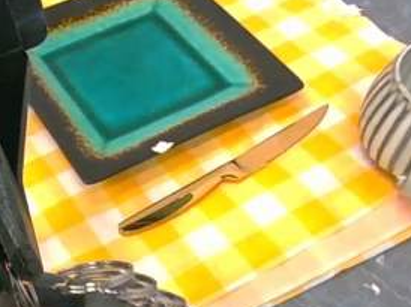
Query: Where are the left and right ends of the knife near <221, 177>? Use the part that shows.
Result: <121, 234> and <331, 113>
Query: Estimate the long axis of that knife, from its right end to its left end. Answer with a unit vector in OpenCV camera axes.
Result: [-0.76, 0.42, -0.49]
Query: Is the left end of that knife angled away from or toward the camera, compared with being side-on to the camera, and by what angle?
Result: 31 deg toward
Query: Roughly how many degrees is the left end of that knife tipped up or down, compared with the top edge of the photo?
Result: 30 deg down
